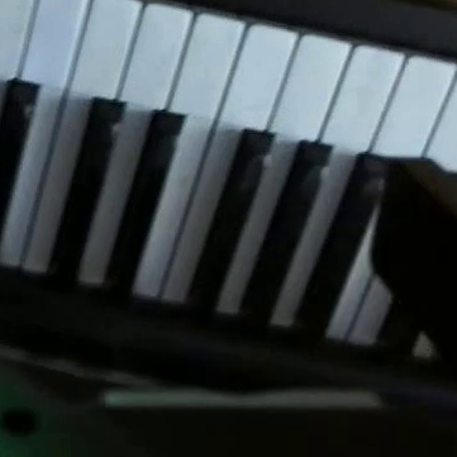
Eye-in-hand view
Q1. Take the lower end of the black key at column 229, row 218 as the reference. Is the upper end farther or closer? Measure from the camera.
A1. Closer

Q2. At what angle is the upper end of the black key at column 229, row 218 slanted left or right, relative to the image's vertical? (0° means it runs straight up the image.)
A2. 19 degrees right

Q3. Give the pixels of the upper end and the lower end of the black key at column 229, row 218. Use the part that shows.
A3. column 259, row 129 and column 199, row 308

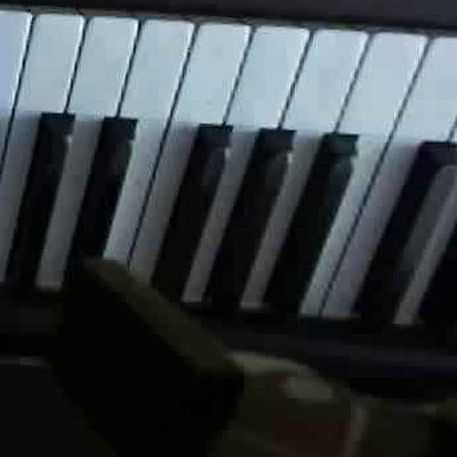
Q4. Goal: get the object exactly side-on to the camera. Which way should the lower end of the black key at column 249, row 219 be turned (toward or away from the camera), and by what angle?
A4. Turn it 26 degrees toward the camera

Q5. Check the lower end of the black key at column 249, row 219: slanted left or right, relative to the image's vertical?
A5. Left

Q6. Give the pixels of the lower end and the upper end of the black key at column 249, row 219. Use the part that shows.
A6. column 217, row 306 and column 281, row 129

